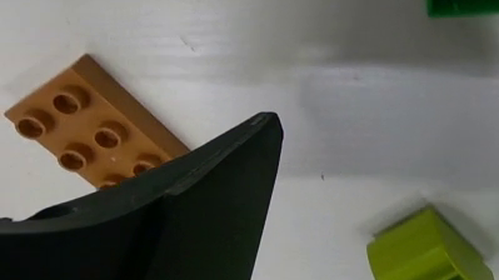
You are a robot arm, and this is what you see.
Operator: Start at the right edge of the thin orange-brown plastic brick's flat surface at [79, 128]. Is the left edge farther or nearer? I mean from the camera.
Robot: farther
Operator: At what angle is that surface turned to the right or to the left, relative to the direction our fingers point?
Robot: right by 6°
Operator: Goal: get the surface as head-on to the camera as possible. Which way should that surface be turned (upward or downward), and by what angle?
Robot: turn it up by 35°
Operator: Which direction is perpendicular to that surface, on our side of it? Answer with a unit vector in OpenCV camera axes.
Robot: x=-0.17, y=0.55, z=-0.82
